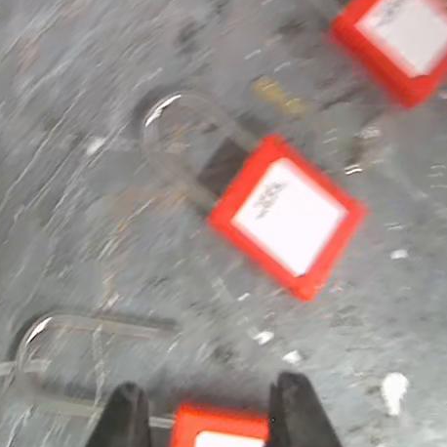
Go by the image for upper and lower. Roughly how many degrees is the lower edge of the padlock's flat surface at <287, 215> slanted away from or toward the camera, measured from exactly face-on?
Toward by 6°
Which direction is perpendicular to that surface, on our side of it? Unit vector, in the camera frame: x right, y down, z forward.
x=0.06, y=-0.09, z=-0.99
